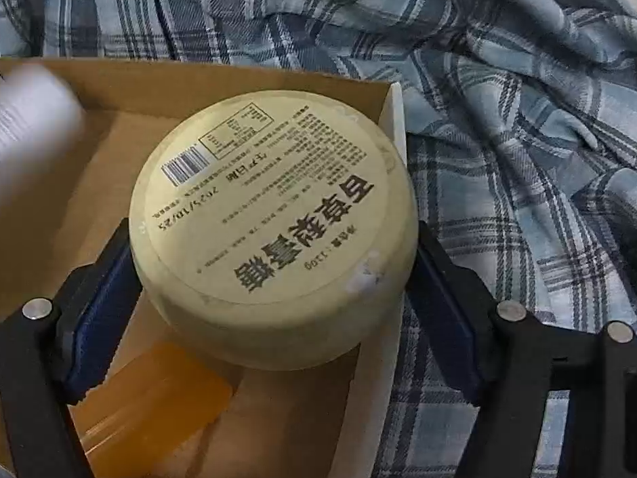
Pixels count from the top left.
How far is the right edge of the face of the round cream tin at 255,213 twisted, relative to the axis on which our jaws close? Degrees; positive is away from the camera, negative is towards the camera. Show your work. Normal (right, down, forward): (-0.01, -0.42, -0.91)
Line between the fingertips: (0.99, -0.01, 0.12)
Result: -6
